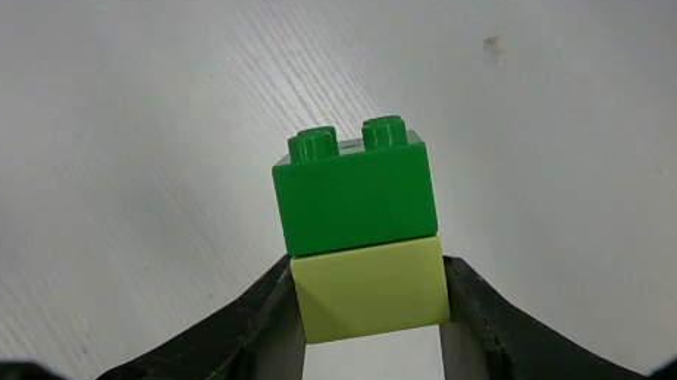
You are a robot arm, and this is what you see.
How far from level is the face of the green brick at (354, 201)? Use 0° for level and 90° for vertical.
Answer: 23 deg.
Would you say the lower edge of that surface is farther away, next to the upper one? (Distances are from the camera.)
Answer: Yep.
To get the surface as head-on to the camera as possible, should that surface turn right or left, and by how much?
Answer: Turn it right by 1 deg.
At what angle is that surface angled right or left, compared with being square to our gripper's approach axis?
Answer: Right by 2 deg.
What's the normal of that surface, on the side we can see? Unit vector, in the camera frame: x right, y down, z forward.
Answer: x=-0.05, y=0.14, z=-0.99
